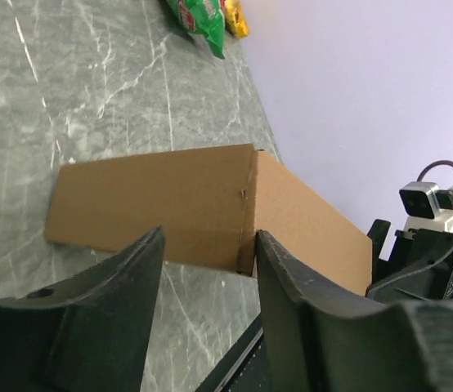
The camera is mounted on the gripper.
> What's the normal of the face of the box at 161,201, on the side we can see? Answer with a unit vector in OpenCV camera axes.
[-0.52, -0.29, -0.80]
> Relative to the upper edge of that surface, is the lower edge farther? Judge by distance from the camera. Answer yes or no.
No.
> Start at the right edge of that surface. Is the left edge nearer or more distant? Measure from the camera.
More distant.
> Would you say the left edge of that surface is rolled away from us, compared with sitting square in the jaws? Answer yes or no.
Yes.
